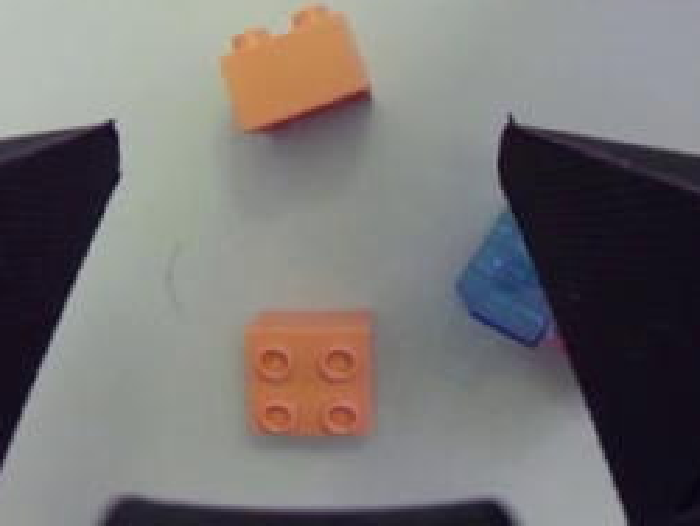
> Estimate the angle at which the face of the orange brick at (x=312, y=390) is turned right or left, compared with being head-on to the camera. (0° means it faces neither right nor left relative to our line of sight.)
Left by 4 deg.
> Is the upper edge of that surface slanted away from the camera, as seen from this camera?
No.
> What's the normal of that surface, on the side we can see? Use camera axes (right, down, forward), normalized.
[-0.01, 0.15, -0.99]
